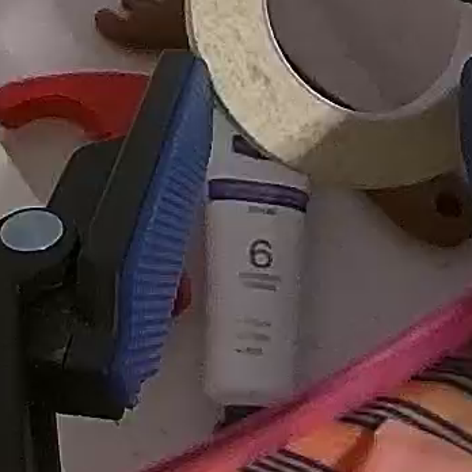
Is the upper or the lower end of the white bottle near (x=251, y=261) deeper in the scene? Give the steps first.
Ends: upper (x=250, y=116); lower (x=254, y=405)
Axis, lower to upper (right, down, forward): x=0.01, y=-0.93, z=0.36
Result: upper
